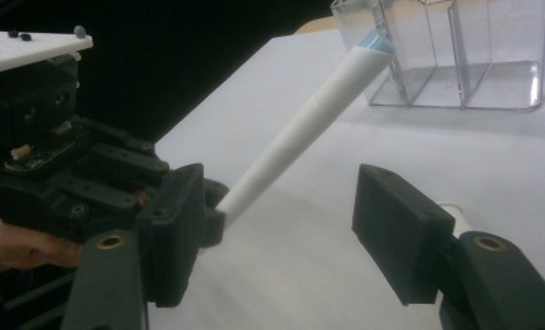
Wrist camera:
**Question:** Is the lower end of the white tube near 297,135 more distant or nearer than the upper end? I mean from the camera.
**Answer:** more distant

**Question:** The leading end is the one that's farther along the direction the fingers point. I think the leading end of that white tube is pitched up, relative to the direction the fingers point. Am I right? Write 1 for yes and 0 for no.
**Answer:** 0

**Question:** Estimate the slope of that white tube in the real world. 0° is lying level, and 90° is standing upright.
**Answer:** 29 degrees

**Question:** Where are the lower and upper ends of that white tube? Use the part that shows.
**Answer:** 218,220 and 386,39

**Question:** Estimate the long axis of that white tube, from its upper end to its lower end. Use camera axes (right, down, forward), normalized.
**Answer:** x=-0.57, y=0.61, z=0.55

